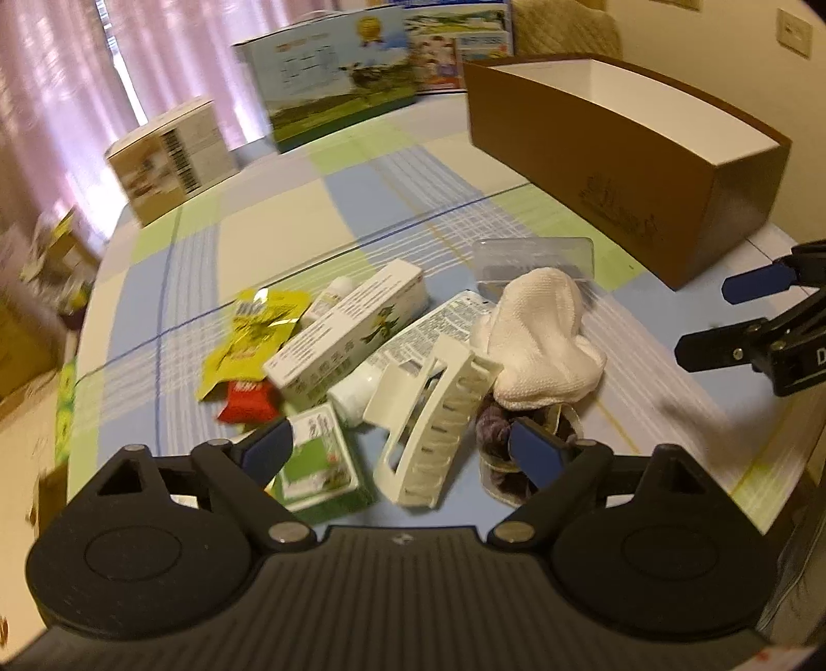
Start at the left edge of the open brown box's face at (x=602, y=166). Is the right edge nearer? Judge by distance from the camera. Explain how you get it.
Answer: Normal (right, down, forward): x=-0.90, y=0.41, z=-0.15
Result: Yes.
